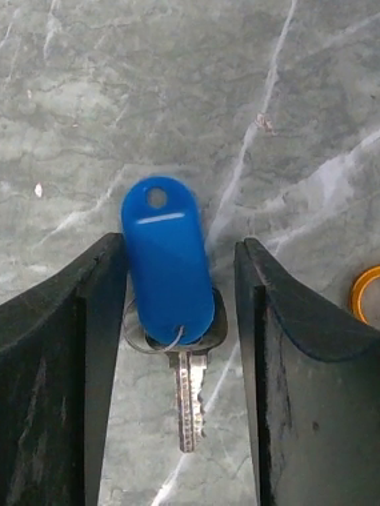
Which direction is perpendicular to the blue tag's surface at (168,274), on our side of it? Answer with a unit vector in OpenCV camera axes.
x=0.00, y=0.29, z=-0.96
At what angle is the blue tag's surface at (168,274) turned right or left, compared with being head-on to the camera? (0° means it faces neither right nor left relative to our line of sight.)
2 deg left.
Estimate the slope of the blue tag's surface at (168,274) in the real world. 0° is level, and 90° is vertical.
3 deg.
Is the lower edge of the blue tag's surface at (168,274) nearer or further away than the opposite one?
Further away.
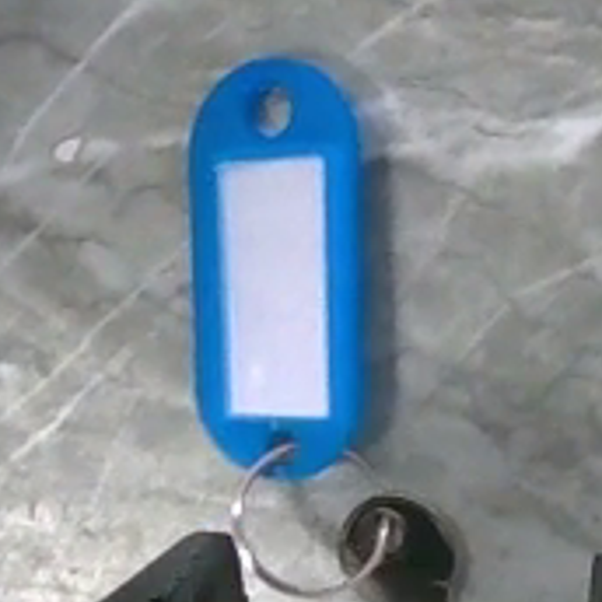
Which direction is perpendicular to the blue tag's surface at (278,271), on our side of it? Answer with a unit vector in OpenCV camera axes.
x=-0.40, y=0.03, z=-0.92
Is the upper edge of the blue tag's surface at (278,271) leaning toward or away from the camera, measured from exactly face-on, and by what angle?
1 deg toward.
